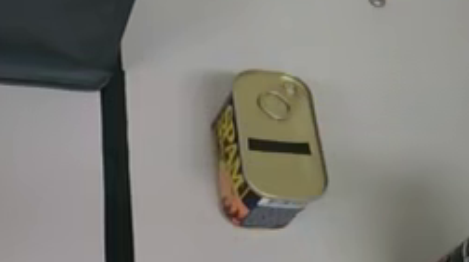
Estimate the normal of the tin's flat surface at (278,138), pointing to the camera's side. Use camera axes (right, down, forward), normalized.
(0.32, -0.58, -0.75)

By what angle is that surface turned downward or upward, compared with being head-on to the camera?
38 deg up

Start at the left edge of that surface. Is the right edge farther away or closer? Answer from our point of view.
farther away

